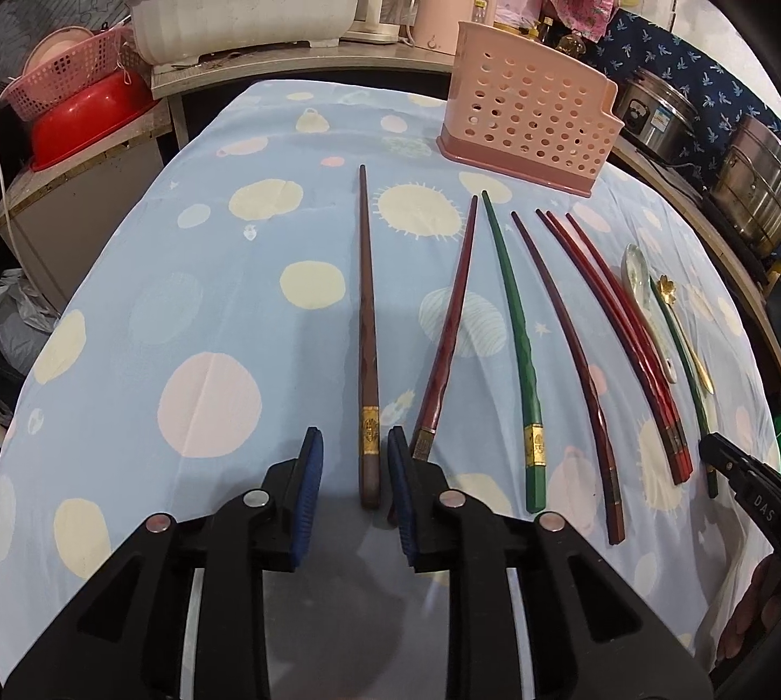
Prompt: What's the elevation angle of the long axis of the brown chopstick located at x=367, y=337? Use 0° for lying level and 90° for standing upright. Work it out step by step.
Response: Ends: upper x=362, y=165; lower x=370, y=510
Axis, lower to upper (right, down, forward): [-0.06, -0.84, 0.53]
Up: [0.18, -0.52, -0.83]
Result: 1 deg

